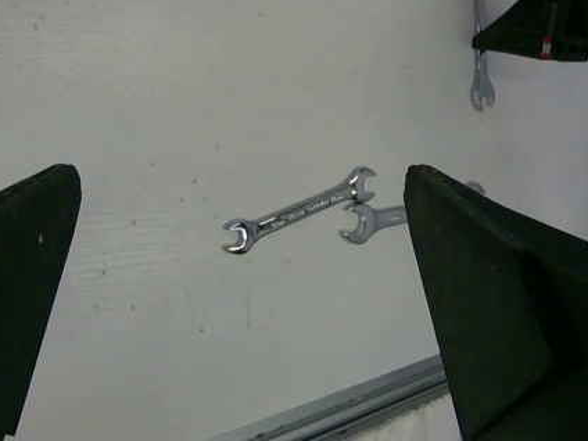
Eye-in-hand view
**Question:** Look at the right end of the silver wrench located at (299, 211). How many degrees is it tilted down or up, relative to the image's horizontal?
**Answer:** Up by 23°

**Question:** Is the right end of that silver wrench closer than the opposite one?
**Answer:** No

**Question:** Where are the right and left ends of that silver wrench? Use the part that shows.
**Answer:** (377, 178) and (222, 243)

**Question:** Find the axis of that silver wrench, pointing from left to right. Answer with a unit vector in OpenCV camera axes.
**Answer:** (0.80, -0.34, 0.50)

